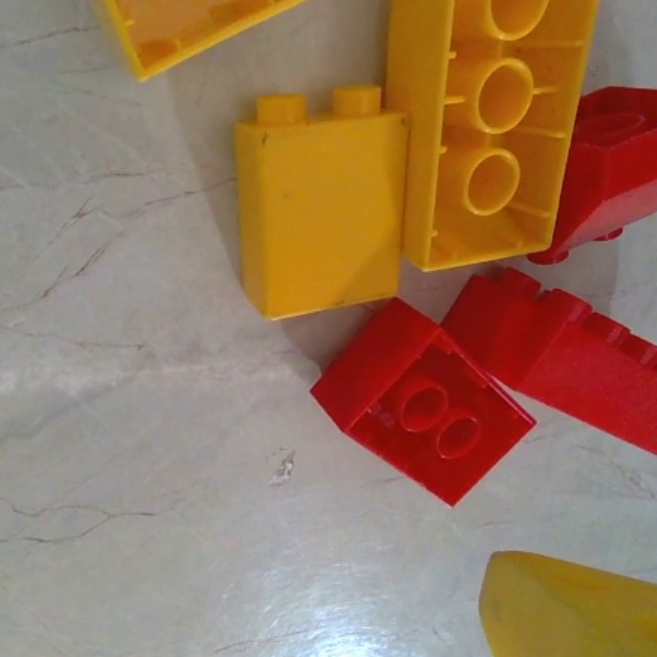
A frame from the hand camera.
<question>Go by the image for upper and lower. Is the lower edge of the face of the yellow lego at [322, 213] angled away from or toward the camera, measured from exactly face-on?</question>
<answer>away from the camera</answer>
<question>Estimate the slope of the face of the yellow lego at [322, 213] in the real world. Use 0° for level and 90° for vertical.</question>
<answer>2 degrees</answer>
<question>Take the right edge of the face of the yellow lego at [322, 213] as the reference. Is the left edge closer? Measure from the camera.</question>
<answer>yes</answer>
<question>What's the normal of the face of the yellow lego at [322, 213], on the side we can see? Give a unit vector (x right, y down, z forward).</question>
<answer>x=0.39, y=0.40, z=-0.83</answer>
